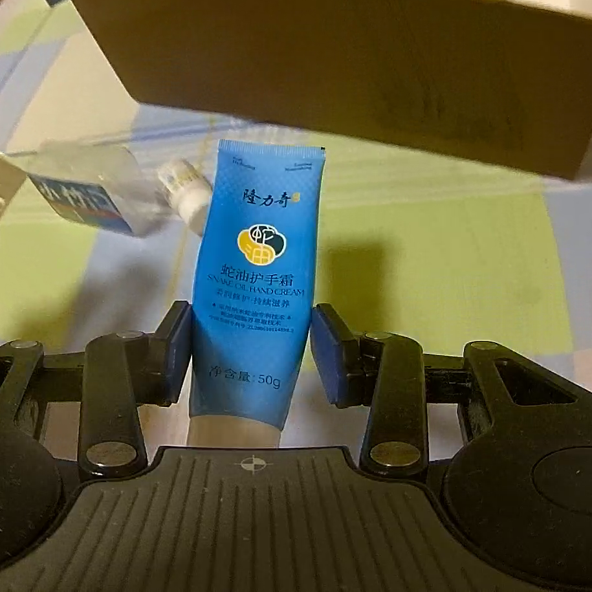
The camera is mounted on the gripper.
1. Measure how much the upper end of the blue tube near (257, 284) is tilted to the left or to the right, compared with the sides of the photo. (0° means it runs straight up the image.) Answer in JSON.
{"direction": "right", "degrees": 6}
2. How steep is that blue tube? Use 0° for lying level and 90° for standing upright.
4°
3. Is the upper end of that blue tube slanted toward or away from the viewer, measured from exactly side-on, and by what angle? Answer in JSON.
{"direction": "away", "degrees": 30}
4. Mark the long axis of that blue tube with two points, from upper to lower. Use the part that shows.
(273, 141) and (241, 425)
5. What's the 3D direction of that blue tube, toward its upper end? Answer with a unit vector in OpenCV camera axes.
(0.06, -0.90, 0.44)
